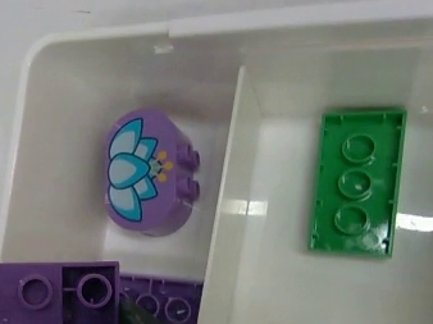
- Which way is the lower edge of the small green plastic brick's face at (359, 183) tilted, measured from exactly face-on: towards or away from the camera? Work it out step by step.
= Normal (right, down, forward): [-0.26, -0.19, -0.95]
Result: Towards the camera
